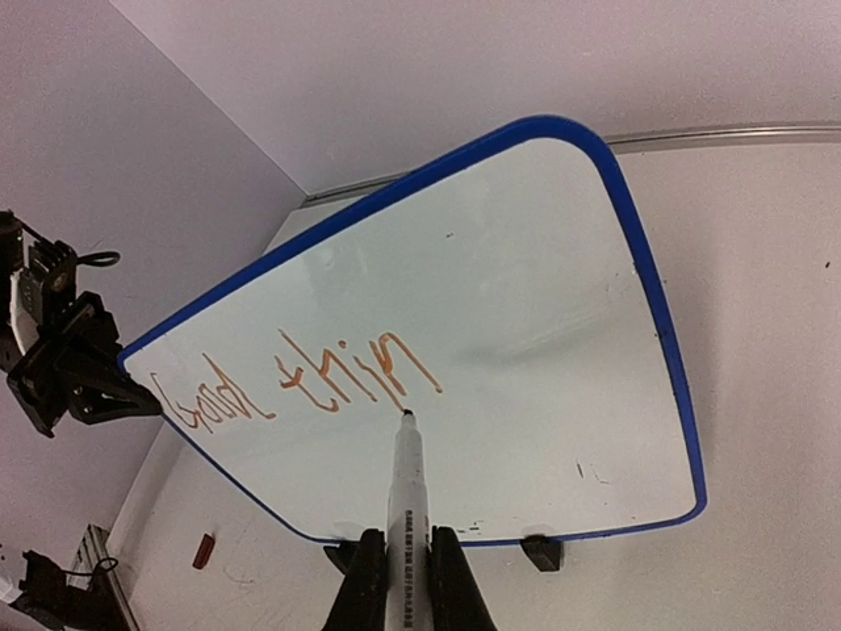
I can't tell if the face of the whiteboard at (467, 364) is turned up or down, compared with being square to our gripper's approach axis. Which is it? down
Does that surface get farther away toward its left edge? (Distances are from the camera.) yes
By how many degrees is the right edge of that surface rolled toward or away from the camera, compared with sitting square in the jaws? toward by 16°
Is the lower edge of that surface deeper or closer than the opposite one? deeper
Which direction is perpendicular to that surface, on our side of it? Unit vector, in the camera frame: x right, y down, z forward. [-0.26, 0.58, -0.77]
